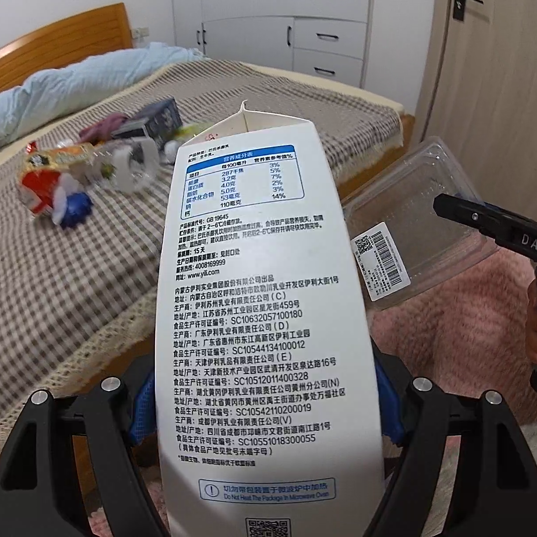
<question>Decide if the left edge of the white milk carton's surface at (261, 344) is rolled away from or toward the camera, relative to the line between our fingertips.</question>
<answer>away</answer>
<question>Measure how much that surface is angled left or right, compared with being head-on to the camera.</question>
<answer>9 deg left</answer>
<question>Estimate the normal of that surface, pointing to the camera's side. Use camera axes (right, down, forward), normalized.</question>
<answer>(-0.14, -0.39, -0.91)</answer>
